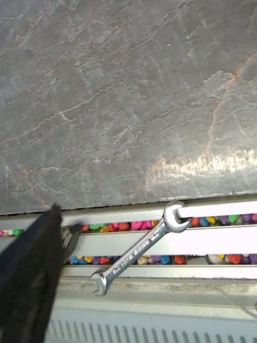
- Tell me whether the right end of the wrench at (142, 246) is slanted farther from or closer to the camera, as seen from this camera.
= Closer
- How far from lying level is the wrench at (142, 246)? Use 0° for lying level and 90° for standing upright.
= 3°
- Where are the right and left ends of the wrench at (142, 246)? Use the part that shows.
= (185, 208) and (92, 290)
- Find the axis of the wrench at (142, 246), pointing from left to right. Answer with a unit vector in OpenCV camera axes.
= (0.58, -0.52, -0.63)
